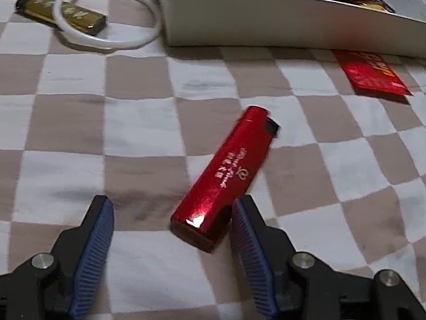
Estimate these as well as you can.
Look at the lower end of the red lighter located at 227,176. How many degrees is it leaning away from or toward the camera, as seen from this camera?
toward the camera by 36°

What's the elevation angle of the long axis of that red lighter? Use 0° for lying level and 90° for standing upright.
0°

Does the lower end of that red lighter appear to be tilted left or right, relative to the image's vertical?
left

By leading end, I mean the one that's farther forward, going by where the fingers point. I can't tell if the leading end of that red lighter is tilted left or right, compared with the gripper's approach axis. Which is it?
right

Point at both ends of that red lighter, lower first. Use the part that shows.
184,240 and 267,110

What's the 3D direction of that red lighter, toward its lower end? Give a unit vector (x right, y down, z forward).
[-0.47, 0.67, -0.57]

